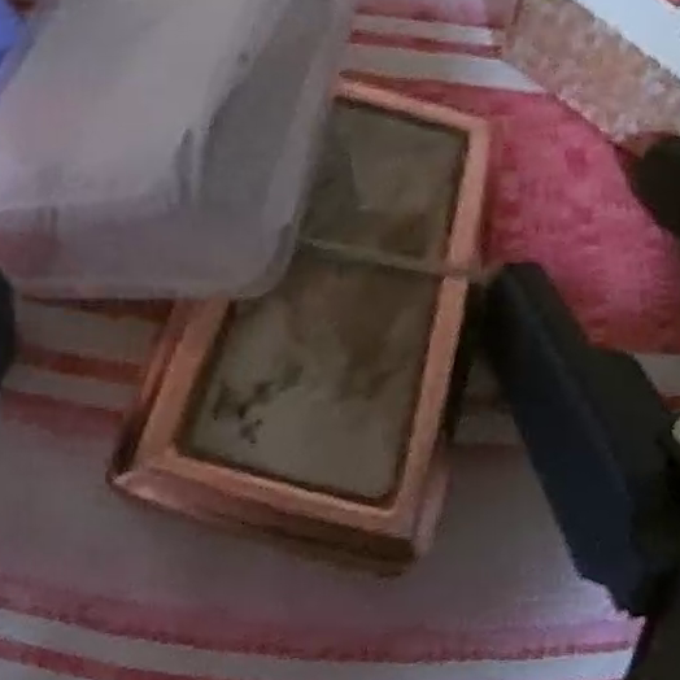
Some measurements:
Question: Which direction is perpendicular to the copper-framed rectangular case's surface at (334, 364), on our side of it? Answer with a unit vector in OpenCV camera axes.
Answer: [0.10, -0.37, -0.92]

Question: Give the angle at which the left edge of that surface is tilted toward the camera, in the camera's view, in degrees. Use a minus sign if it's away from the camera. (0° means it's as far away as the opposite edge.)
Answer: 6

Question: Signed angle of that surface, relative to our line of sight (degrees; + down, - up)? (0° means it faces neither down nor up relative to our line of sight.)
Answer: -20

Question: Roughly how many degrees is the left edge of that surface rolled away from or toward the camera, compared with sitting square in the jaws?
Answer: away from the camera by 1°

